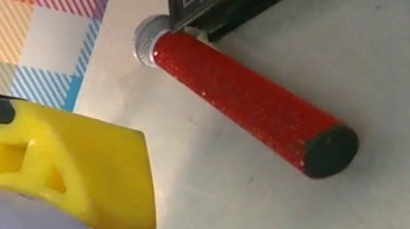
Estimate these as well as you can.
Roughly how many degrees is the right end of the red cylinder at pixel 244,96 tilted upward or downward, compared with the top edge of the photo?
33 degrees down
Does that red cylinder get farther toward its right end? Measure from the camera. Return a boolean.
false
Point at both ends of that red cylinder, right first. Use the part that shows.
348,164 and 153,38
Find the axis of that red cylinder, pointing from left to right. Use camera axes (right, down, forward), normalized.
x=0.54, y=0.45, z=-0.71
